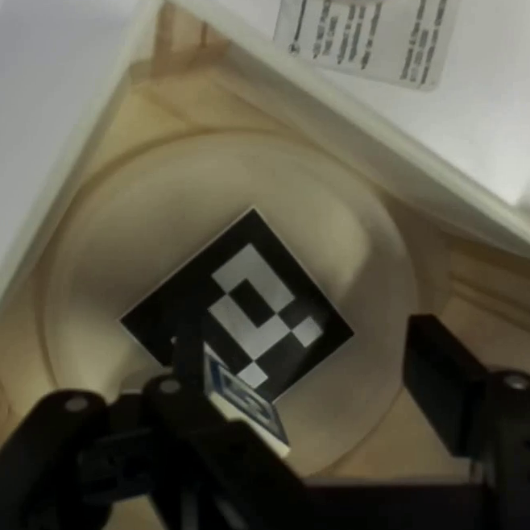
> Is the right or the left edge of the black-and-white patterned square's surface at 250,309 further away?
Right
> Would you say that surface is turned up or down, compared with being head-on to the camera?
Down
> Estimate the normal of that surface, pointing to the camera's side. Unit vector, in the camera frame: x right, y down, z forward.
x=0.20, y=0.24, z=-0.95
